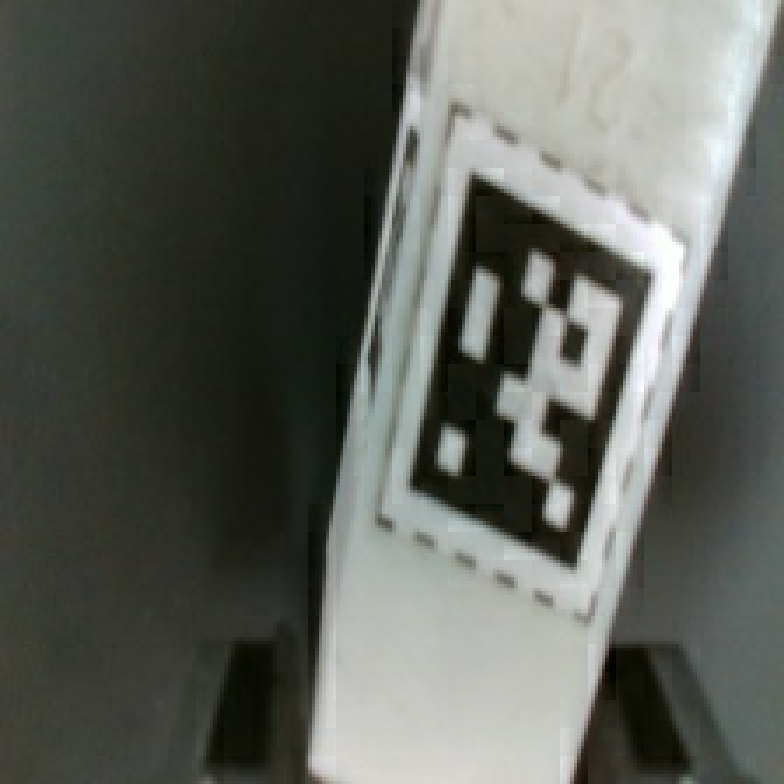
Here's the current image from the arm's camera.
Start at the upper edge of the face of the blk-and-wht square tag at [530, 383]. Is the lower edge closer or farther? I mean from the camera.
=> farther
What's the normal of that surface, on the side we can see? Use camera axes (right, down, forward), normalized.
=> (0.02, 0.25, -0.97)
